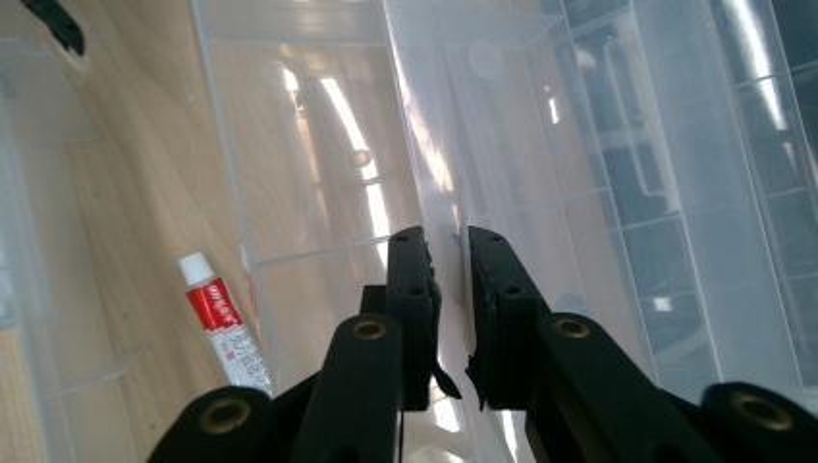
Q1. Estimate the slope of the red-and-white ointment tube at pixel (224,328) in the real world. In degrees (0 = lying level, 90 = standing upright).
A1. 2 deg.

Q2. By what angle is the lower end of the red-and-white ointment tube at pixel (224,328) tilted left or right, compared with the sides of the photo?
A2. 27 deg right.

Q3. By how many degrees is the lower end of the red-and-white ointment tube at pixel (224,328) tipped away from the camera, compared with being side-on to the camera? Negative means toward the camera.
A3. 8

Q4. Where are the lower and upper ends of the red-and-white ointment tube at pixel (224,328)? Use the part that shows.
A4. (261,400) and (188,255)

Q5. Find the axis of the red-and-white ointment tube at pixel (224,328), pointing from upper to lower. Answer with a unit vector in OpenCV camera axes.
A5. (0.40, 0.91, 0.11)

